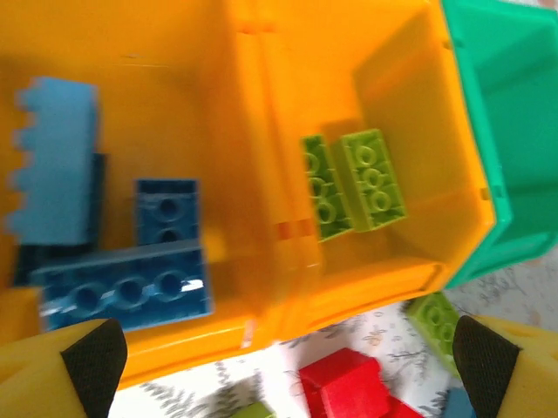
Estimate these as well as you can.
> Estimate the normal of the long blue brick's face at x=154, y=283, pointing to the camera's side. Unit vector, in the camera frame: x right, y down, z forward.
[0.29, -0.03, -0.96]
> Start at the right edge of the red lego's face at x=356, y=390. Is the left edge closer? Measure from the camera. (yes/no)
Yes
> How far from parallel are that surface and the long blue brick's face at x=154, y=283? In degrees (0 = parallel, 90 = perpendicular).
9 degrees
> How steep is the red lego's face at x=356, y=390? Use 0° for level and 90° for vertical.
2 degrees
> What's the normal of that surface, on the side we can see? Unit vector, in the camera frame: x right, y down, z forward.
[0.37, -0.16, -0.91]
